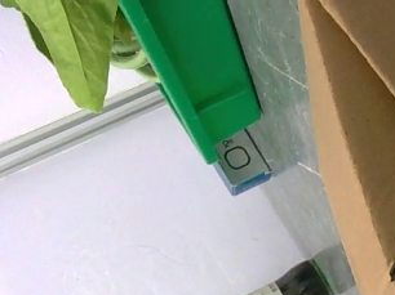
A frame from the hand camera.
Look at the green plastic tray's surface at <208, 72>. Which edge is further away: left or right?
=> the right edge
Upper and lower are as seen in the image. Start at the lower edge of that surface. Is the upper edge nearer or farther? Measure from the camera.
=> nearer
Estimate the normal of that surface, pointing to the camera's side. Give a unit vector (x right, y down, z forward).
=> x=0.53, y=0.53, z=-0.66
